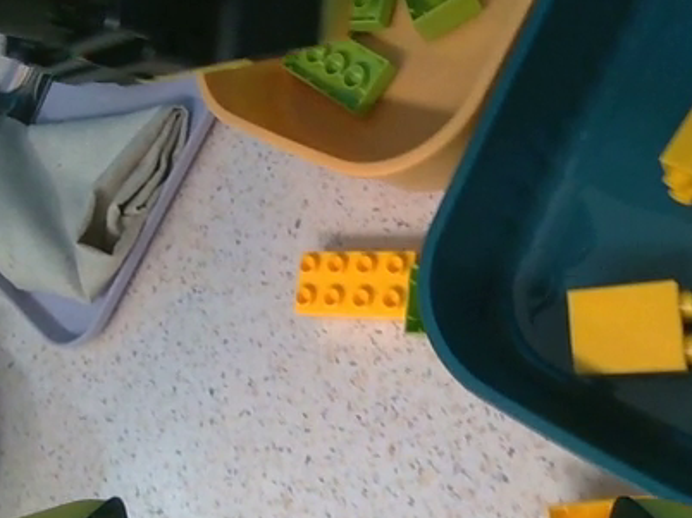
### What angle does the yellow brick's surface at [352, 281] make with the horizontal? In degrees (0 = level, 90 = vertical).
3 degrees

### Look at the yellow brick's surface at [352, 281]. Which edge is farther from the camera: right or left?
left

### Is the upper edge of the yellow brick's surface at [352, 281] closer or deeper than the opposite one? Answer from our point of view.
deeper

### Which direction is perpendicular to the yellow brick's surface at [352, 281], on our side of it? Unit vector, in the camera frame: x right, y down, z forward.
(-0.50, -0.24, -0.83)

